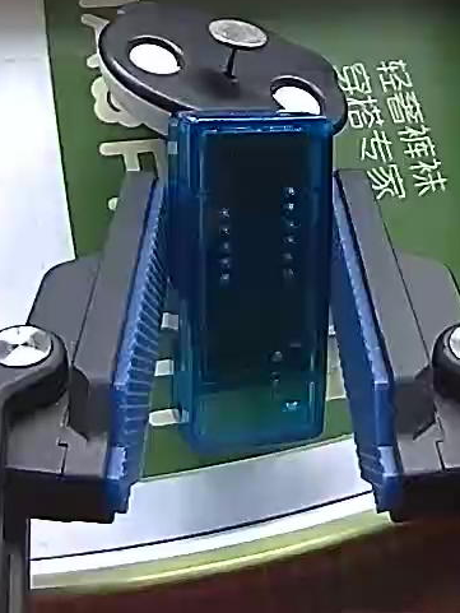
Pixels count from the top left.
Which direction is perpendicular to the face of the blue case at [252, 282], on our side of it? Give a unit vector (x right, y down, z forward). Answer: [0.23, 0.27, -0.94]
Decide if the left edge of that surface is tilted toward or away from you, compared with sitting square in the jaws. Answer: Toward
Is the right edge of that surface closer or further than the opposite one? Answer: Further
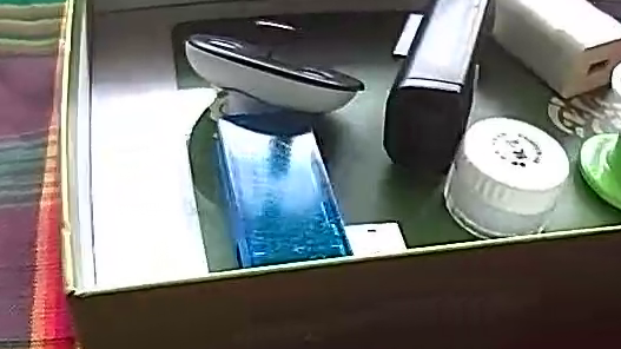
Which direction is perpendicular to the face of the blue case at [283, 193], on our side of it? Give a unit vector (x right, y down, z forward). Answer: [0.06, -0.72, -0.69]
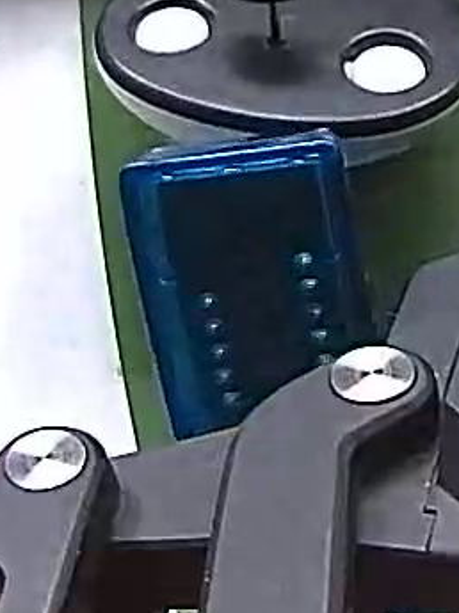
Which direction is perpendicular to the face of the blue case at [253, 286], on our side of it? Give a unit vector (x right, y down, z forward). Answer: [0.10, 0.26, -0.96]
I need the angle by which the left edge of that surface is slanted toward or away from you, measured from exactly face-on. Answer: 7 degrees toward
